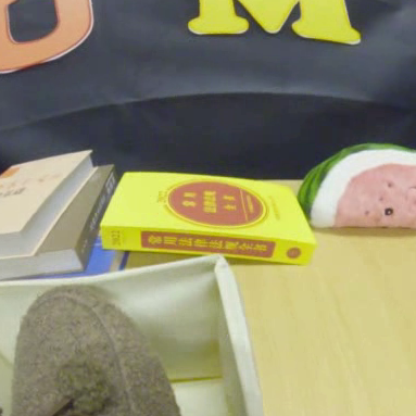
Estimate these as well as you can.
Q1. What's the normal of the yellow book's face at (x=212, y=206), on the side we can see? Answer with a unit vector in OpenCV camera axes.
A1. (0.13, -0.86, -0.50)

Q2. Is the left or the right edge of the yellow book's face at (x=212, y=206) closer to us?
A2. The left edge

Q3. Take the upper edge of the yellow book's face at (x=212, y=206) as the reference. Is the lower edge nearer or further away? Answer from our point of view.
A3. Nearer

